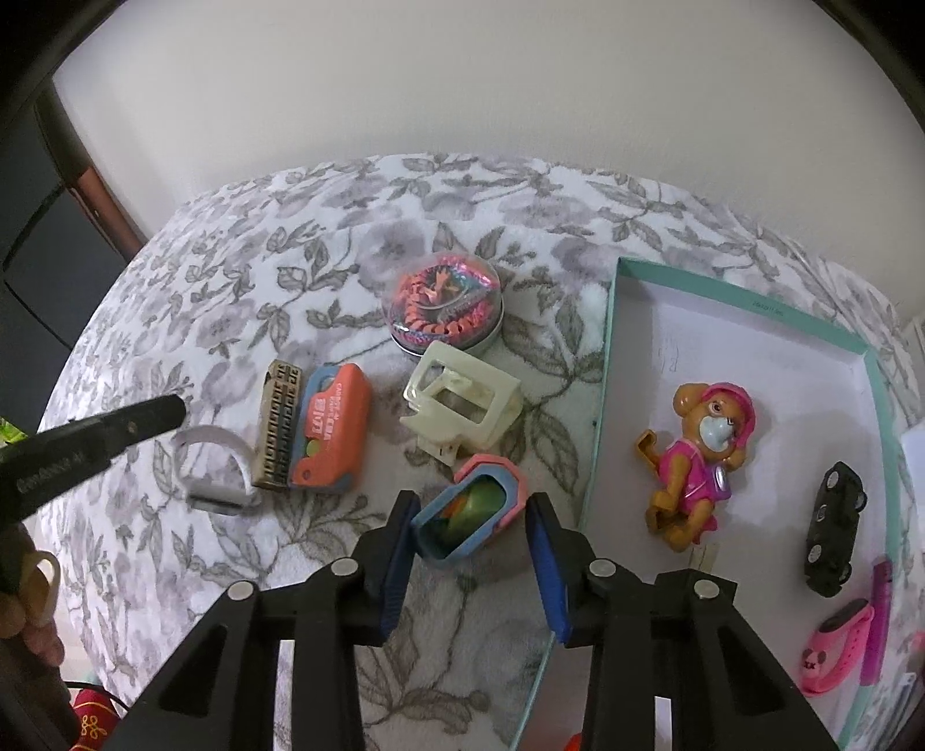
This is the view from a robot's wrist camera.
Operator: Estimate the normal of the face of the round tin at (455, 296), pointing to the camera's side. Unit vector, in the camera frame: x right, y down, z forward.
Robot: [-0.22, -0.29, -0.93]
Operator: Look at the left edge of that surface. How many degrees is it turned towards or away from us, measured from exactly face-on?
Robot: 16° away.
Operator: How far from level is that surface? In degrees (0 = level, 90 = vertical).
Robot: 14°.
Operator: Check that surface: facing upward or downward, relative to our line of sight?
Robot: Up.
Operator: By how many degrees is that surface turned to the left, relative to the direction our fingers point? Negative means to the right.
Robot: 13
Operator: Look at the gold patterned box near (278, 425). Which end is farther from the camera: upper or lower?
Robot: Upper.
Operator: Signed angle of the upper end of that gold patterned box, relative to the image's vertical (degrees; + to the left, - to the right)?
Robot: -7
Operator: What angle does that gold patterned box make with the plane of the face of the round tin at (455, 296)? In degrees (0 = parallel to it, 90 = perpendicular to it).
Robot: 20°.
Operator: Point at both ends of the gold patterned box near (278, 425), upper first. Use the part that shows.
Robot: (288, 361) and (272, 490)
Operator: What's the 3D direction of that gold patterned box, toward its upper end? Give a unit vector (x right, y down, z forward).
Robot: [-0.18, -0.75, 0.64]
